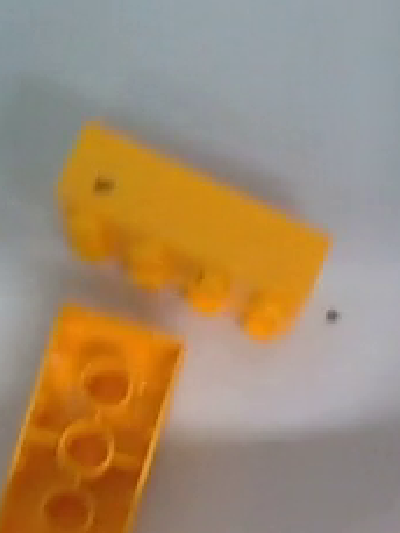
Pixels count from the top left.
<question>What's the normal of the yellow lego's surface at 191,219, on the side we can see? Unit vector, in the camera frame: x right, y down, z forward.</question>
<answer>x=0.03, y=-0.24, z=-0.97</answer>
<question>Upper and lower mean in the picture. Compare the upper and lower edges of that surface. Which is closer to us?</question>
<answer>lower</answer>
